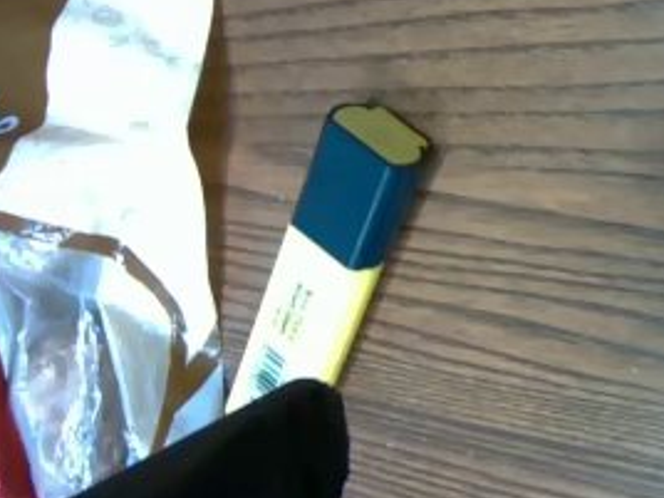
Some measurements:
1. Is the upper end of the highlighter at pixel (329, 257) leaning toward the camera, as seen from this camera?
Yes.
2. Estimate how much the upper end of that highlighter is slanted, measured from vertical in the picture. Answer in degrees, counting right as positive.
21
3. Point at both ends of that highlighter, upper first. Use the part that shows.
(385, 109) and (268, 420)
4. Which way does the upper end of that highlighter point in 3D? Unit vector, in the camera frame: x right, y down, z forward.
(0.22, -0.70, -0.68)
